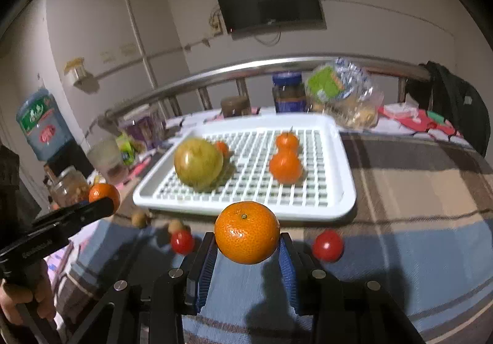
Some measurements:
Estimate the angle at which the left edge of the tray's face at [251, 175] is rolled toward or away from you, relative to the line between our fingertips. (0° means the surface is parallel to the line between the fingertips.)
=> away by 13°
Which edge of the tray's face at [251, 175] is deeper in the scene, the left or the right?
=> left
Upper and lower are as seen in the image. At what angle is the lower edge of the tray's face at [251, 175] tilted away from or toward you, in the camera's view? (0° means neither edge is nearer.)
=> toward by 51°
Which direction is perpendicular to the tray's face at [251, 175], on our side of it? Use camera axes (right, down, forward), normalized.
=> (-0.21, -0.77, -0.60)
